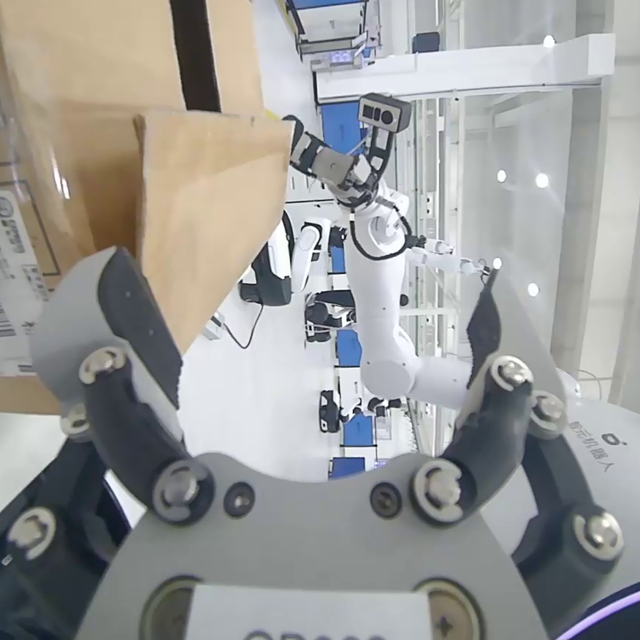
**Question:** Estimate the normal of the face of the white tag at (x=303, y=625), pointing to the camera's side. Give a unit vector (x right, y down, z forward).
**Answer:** [-0.05, -0.75, -0.66]

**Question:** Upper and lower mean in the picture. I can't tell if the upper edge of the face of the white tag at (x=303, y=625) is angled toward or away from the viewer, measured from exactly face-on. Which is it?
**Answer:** Away.

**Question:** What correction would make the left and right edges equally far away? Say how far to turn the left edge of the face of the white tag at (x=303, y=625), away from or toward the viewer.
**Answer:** Turn it toward the viewer by 5°.

